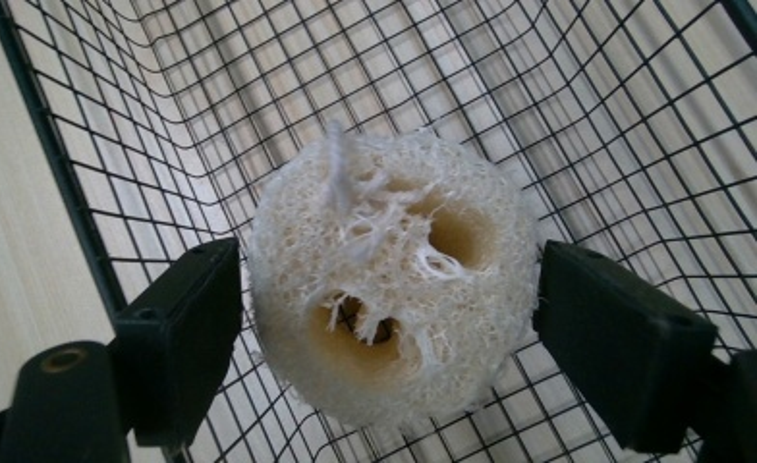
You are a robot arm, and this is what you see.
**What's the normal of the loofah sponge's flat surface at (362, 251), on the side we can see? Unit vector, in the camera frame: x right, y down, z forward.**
x=0.12, y=0.14, z=-0.98

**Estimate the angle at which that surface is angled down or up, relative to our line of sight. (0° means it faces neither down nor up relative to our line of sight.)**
Down by 11°.

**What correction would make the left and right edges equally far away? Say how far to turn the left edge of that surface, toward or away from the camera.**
Turn it away from the camera by 5°.

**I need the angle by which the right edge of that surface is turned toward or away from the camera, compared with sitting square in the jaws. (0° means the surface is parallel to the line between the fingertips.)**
Away from the camera by 2°.

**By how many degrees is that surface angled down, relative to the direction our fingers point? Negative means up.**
-9

